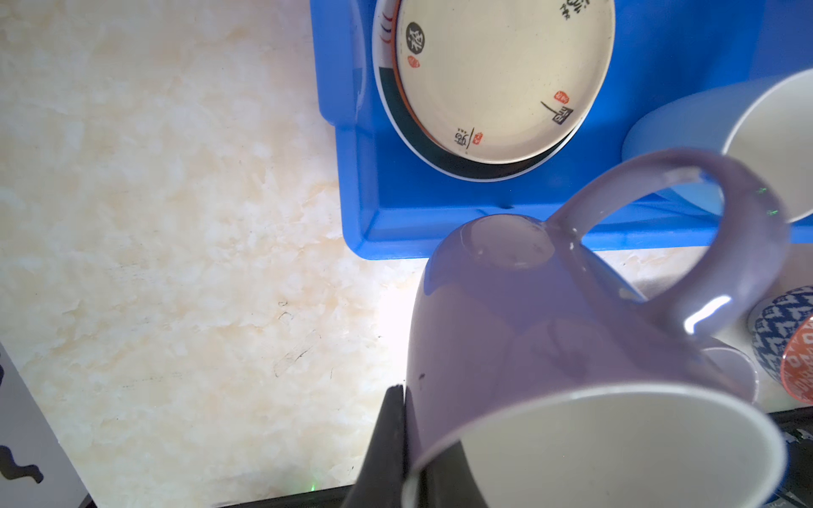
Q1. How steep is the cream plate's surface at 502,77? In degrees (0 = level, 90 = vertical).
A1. 2 deg.

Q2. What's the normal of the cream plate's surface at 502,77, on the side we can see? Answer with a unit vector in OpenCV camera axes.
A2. [-0.01, 0.30, -0.95]

